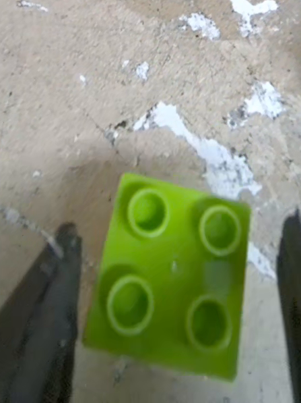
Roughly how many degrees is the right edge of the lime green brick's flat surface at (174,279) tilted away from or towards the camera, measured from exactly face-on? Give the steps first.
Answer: Normal (right, down, forward): [0.02, -0.09, -1.00]
Result: 4 degrees away from the camera
